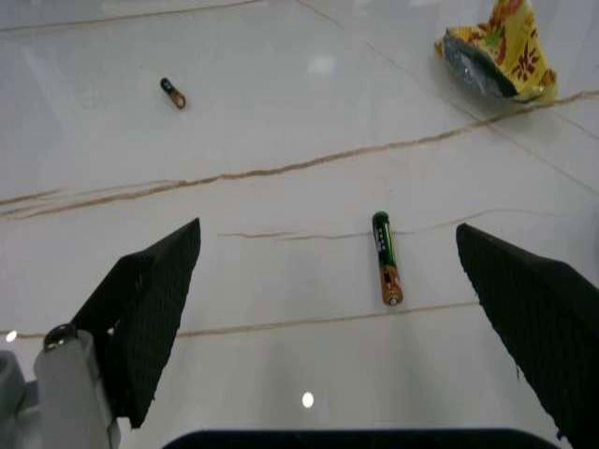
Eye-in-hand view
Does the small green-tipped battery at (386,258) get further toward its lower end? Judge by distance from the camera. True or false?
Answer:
False
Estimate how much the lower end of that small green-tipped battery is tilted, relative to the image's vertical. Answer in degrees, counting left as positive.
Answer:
-9
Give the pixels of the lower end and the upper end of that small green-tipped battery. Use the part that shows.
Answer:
(393,305) and (378,211)
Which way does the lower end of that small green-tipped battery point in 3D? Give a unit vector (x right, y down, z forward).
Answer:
[-0.02, 0.74, -0.67]
